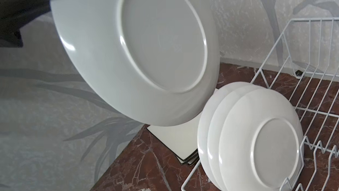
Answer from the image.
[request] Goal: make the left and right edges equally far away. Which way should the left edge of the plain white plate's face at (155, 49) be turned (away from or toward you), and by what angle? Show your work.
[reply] Normal (right, down, forward): (0.40, 0.01, -0.92)
Result: turn it away from me by 22°
